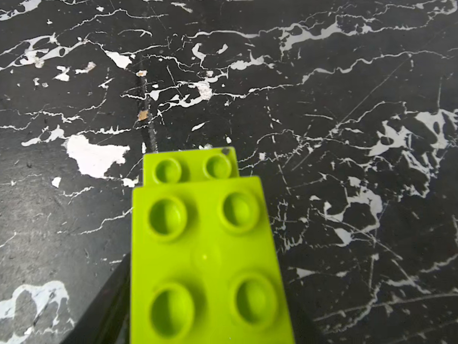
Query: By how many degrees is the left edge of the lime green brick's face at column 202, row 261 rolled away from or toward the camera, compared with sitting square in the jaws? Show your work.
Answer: Normal (right, down, forward): (0.15, -0.33, -0.93)
Line between the fingertips: (0.99, 0.00, 0.12)
Result: Toward by 2 degrees.
